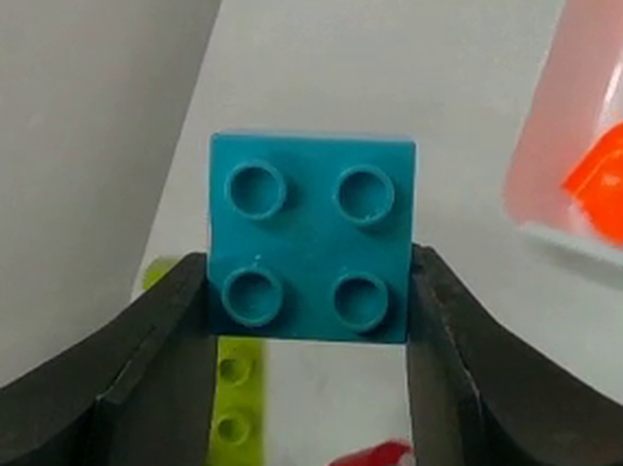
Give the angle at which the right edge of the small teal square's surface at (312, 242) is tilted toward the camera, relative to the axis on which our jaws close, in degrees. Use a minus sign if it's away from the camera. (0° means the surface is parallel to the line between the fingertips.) -2
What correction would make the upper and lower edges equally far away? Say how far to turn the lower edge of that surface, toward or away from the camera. turn it 5 deg toward the camera
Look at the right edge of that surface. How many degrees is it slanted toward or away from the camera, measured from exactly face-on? 1 deg toward
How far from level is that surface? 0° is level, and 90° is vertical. 58 deg
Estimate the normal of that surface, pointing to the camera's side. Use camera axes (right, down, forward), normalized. x=-0.01, y=0.08, z=-1.00
